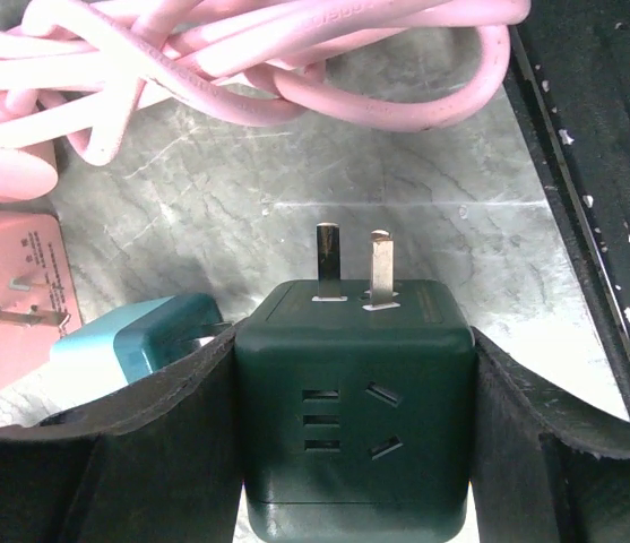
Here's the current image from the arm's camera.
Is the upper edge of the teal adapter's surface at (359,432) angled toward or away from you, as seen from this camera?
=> Toward
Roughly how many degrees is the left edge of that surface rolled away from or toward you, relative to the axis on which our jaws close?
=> 0 degrees
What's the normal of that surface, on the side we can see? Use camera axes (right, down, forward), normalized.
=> [-0.13, 0.21, -0.97]
